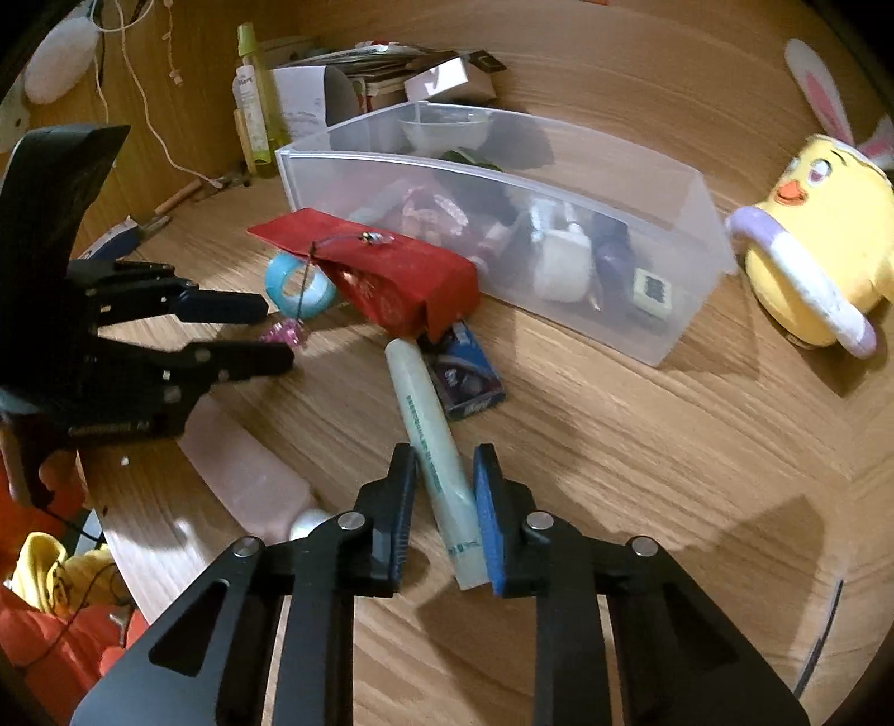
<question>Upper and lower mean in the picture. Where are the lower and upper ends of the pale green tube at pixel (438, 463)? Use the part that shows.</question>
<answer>(479, 585) and (399, 338)</answer>
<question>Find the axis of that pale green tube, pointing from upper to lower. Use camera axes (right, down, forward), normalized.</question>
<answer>(0.30, 0.74, -0.60)</answer>
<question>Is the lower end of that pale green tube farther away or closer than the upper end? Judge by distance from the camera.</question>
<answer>closer</answer>
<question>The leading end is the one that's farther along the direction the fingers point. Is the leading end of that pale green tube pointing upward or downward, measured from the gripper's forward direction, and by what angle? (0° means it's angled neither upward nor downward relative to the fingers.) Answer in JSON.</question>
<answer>{"direction": "up", "degrees": 37}</answer>
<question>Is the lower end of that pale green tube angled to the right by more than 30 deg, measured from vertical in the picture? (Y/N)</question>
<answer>N</answer>
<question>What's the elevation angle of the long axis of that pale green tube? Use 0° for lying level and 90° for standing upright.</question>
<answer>1 deg</answer>
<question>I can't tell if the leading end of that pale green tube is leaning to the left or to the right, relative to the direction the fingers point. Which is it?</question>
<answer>left</answer>
